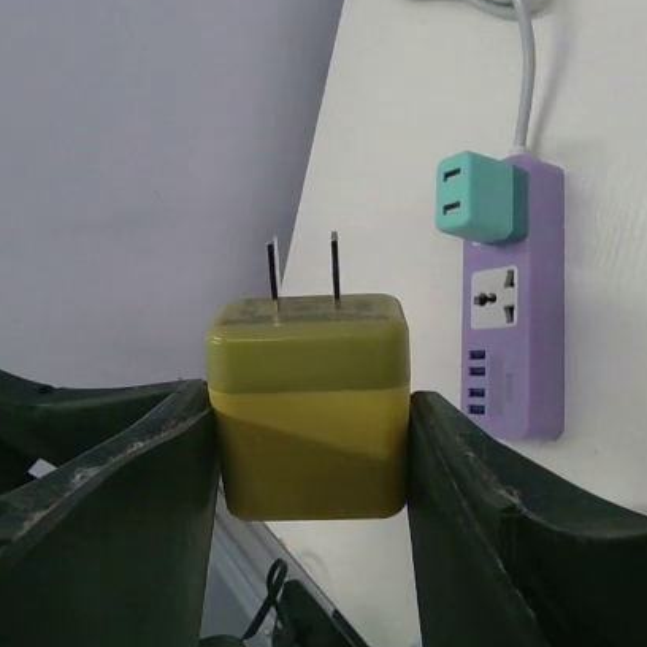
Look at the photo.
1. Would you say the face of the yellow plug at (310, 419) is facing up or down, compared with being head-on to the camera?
down
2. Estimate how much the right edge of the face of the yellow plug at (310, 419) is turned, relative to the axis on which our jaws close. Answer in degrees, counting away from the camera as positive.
-3
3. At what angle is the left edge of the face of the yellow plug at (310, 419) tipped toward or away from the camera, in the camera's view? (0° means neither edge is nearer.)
4 degrees away
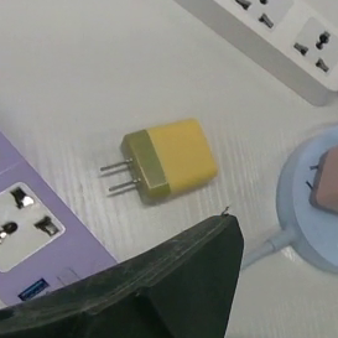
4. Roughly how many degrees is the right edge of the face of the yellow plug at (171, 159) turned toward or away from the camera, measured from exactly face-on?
11 degrees away
